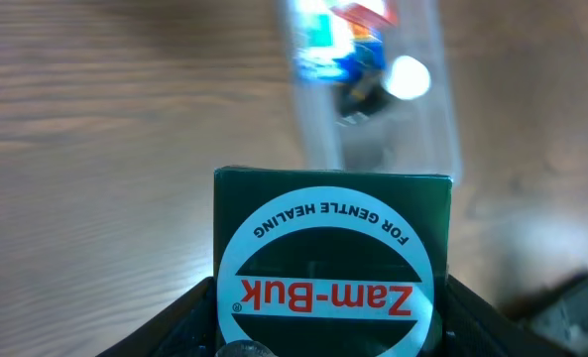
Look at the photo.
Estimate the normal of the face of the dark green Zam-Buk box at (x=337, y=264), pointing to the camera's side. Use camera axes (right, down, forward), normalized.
x=-0.07, y=-0.03, z=-1.00

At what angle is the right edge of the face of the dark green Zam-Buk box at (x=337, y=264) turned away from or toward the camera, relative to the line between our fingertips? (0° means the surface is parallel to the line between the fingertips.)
1° away.

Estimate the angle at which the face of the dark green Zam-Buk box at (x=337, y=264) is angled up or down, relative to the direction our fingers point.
28° up.

